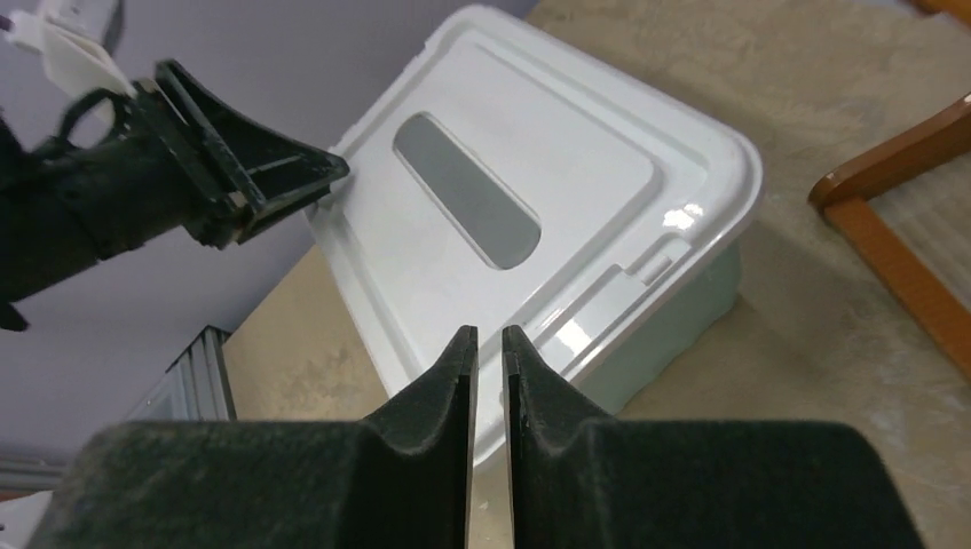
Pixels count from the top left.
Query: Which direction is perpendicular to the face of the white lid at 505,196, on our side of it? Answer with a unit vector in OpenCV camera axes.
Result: (-0.52, -0.40, -0.76)
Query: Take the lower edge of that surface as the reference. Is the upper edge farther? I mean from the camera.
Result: Yes.
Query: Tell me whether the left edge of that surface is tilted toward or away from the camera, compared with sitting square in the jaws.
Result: Away from the camera.
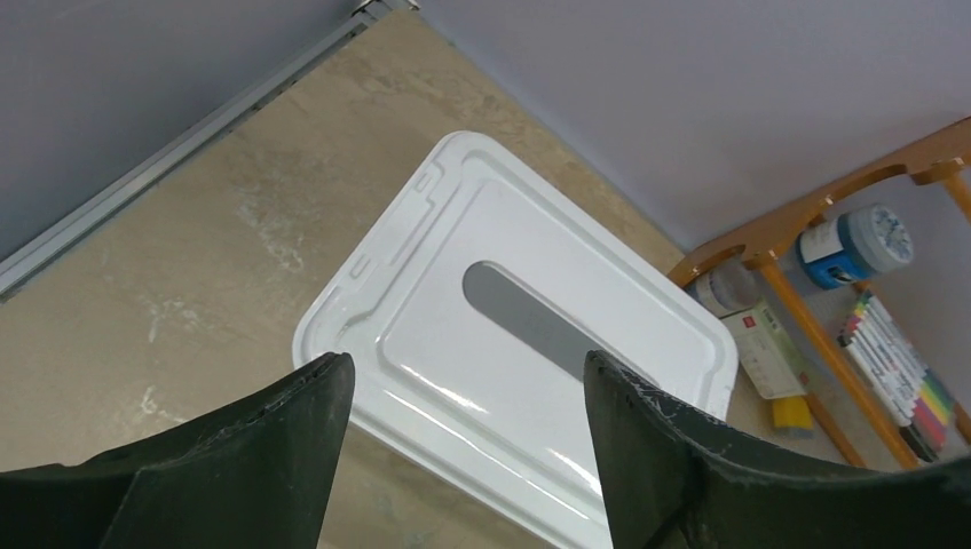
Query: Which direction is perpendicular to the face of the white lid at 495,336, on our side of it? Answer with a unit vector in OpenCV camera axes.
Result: (0.45, -0.36, -0.82)
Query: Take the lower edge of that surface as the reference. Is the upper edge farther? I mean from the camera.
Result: Yes.
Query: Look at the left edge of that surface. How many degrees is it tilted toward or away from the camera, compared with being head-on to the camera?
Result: Toward the camera by 29°.
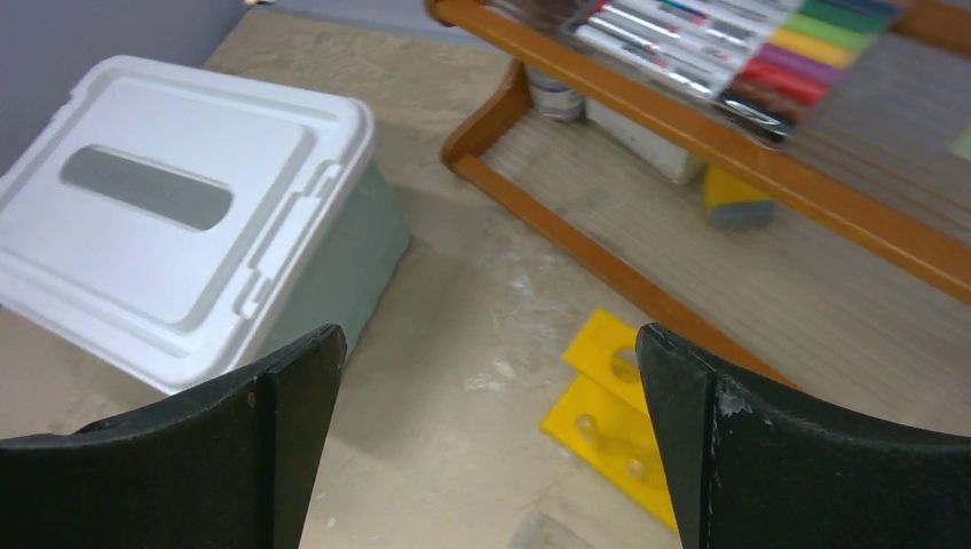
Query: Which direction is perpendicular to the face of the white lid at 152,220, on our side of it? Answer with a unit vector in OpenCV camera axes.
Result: (-0.21, -0.41, -0.88)
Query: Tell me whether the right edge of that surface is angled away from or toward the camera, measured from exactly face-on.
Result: Toward the camera.
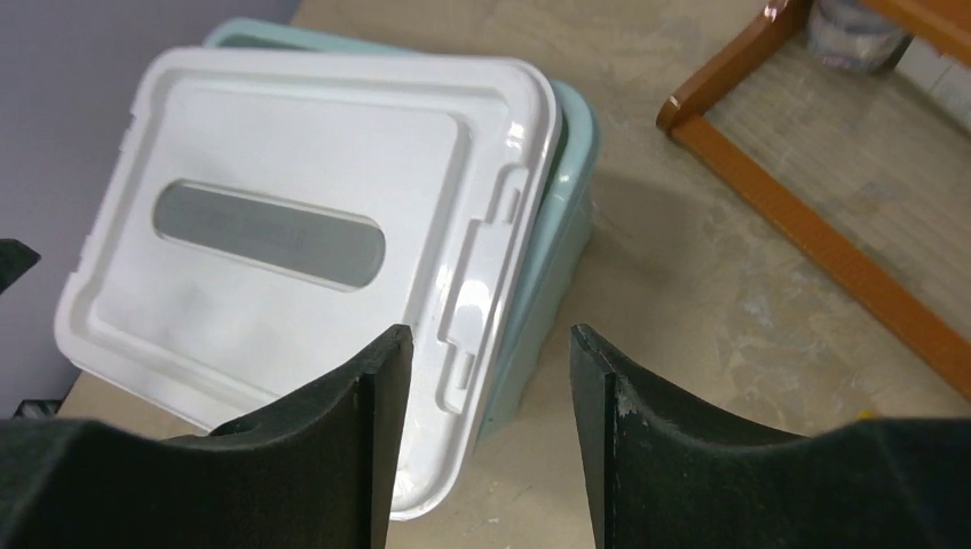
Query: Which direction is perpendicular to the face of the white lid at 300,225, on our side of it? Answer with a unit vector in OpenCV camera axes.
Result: (-0.35, -0.21, -0.91)
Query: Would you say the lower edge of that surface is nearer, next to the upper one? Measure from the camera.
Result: Yes.
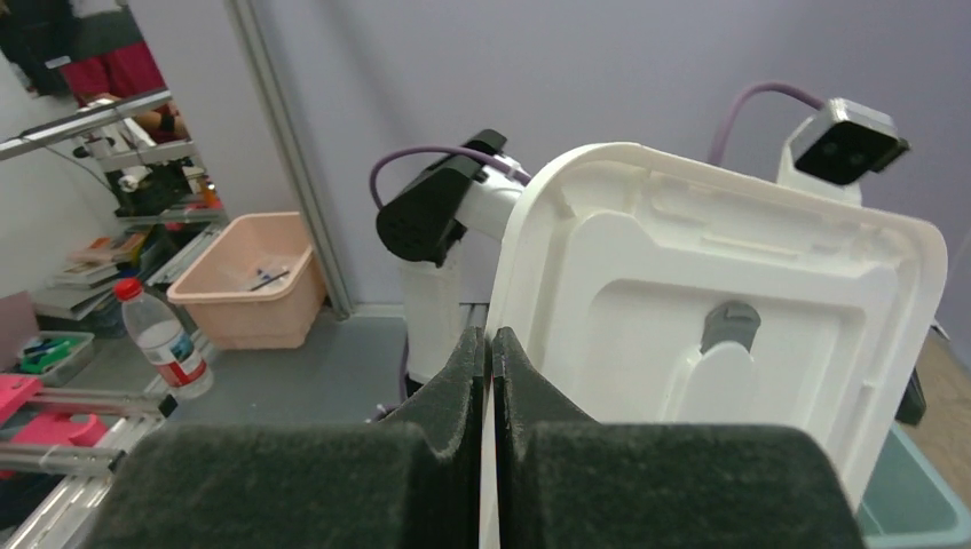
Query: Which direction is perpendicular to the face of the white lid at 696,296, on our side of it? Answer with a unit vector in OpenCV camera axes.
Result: (0.17, 0.28, -0.95)
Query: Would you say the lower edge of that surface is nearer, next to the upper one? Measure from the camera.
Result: No.
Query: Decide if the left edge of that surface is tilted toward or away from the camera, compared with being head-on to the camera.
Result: Toward the camera.
